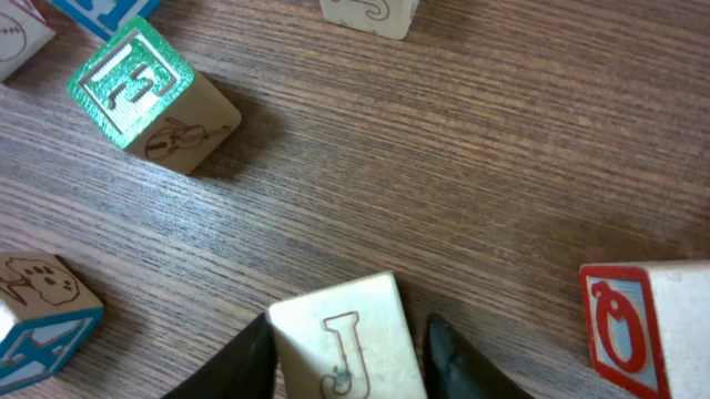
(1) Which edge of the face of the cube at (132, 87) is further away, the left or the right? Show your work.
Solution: Normal (right, down, forward): [-0.10, -0.13, -0.99]
Result: Left.
